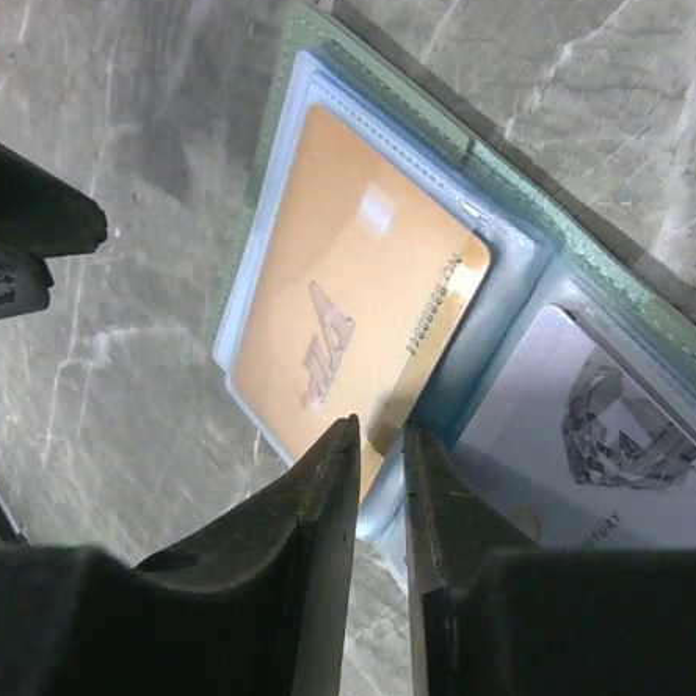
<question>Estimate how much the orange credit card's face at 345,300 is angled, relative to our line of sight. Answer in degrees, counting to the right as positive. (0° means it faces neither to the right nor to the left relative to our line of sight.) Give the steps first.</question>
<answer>Normal (right, down, forward): (-0.75, 0.23, -0.62)
Result: -50</answer>
